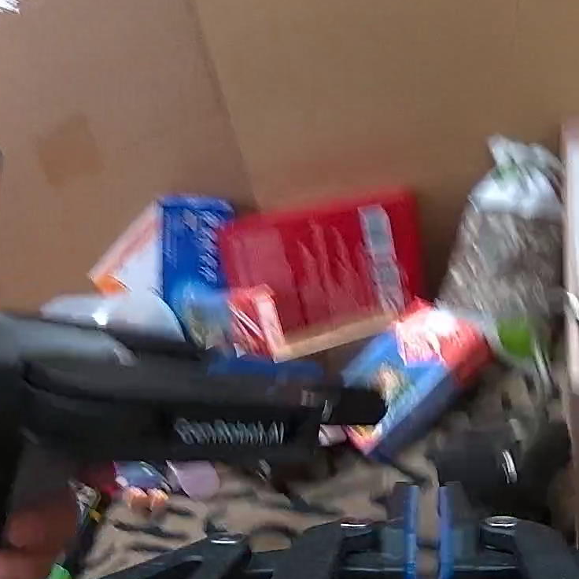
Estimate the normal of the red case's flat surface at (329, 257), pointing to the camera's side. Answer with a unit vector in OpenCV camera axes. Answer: [-0.40, 0.25, -0.88]
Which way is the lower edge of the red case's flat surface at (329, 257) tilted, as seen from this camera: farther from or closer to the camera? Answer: farther
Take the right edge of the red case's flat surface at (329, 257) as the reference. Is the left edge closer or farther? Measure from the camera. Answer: farther
